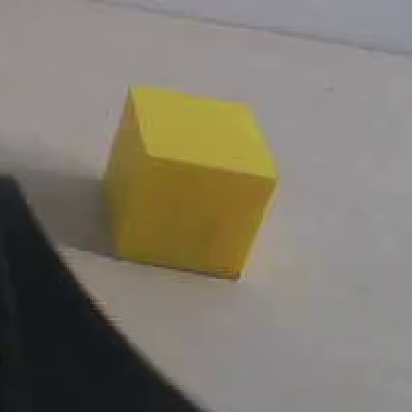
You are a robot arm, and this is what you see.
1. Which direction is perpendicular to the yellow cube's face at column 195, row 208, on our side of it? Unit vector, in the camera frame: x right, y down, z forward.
(0.09, 0.67, -0.74)
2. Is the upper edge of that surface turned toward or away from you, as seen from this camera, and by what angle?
Toward by 42°
